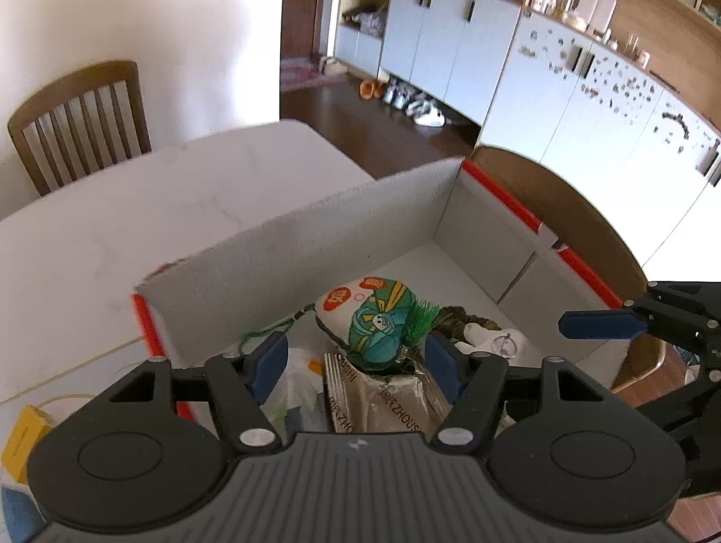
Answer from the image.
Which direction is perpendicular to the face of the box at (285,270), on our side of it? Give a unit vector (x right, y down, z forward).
(0.61, 0.65, -0.46)

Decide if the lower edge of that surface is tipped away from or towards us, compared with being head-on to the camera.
Away.

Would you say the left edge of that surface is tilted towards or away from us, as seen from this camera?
Towards.

